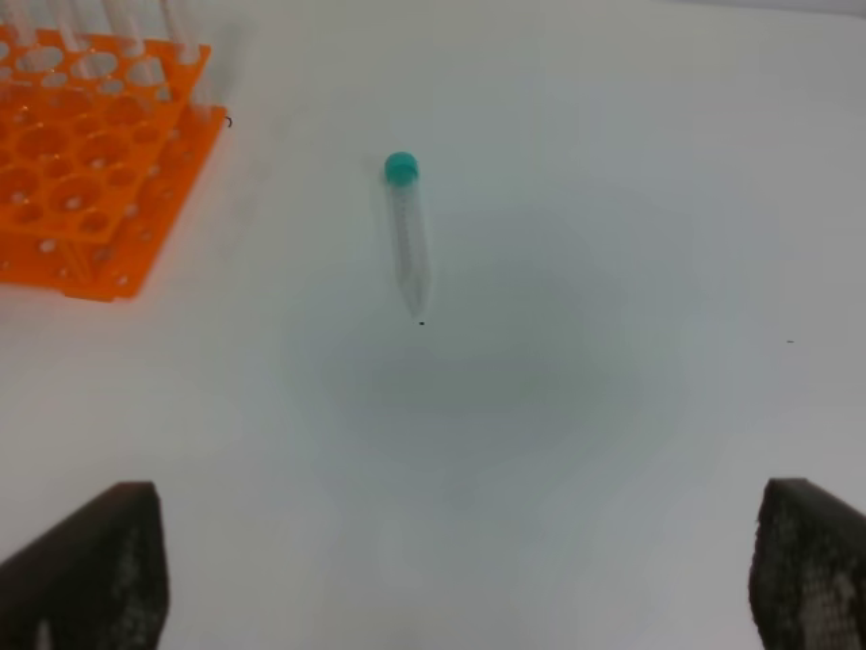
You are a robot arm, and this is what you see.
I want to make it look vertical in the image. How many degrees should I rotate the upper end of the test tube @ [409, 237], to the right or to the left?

turn it to the right by 6°

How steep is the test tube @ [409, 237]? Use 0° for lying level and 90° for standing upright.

1°

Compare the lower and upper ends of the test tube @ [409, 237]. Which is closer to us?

the lower end

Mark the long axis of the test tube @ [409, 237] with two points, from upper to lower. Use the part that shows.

[400, 153] and [417, 318]

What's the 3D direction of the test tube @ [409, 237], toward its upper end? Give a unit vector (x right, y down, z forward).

x=-0.09, y=-0.79, z=0.60

